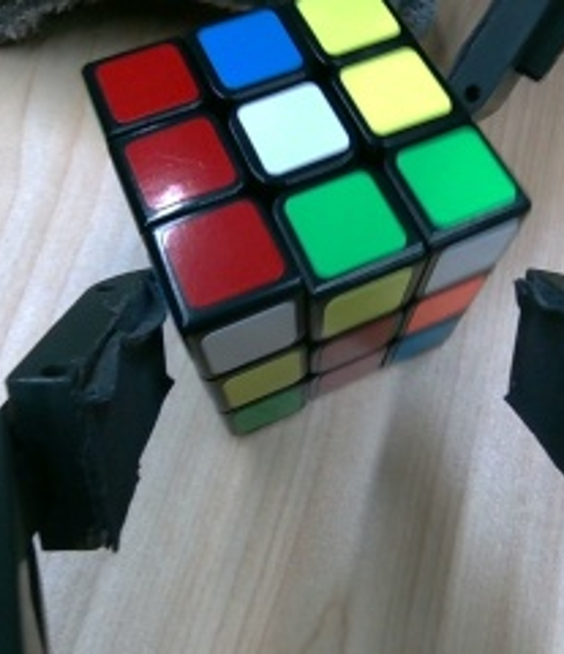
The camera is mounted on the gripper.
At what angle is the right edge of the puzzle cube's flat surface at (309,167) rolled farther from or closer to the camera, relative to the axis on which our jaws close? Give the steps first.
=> Normal (right, down, forward): x=-0.02, y=-0.37, z=-0.93
Line between the fingertips: x=1.00, y=0.00, z=-0.03
Result: 0 deg
